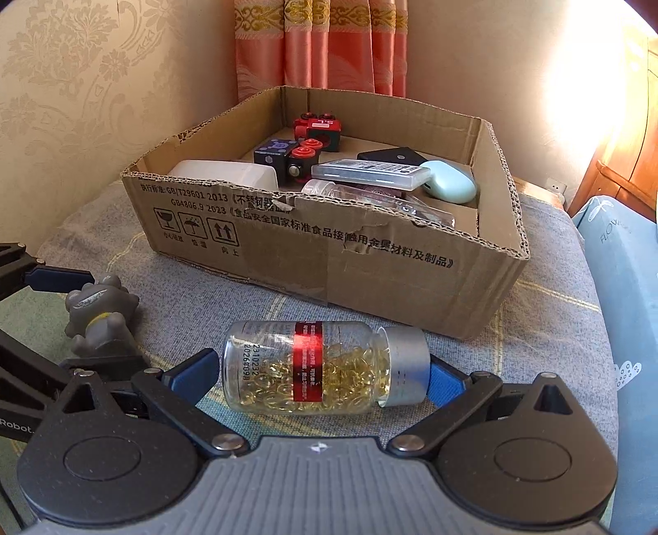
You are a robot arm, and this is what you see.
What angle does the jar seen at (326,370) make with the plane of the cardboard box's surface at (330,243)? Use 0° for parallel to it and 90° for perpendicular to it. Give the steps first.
Ends: right (429,367); left (222,365)
Axis, left to right (right, down, forward): (1.00, 0.03, 0.07)
Other normal: (-0.32, 0.67, -0.67)
Result: 21°.
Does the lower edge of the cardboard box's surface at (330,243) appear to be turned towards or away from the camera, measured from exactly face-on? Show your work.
Normal (right, down, forward): (-0.32, 0.67, -0.67)
Result: Away.
